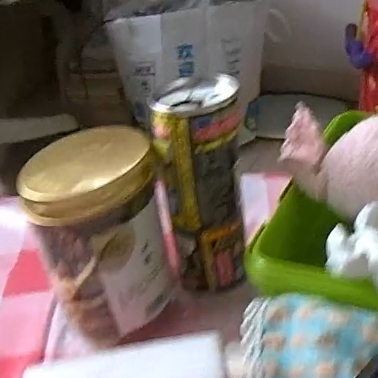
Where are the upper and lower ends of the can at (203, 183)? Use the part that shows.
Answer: (198, 76) and (215, 290)
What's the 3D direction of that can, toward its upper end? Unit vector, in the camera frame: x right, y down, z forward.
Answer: x=-0.10, y=-0.87, z=-0.48
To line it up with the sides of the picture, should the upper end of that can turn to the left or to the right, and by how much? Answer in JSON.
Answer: {"turn": "right", "degrees": 5}
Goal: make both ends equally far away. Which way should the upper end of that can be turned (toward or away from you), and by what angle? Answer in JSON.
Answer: {"turn": "away", "degrees": 29}
